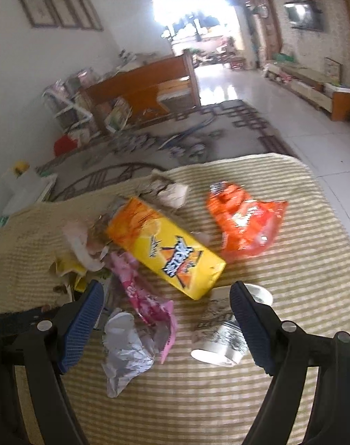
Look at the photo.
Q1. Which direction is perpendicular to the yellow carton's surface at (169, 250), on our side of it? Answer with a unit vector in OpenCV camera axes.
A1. [-0.07, -0.12, -0.99]

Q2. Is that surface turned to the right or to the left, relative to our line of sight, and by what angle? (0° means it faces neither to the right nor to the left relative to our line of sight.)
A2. 6° to the left

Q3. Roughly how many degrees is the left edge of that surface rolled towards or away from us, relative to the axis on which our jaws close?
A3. 7° away from us

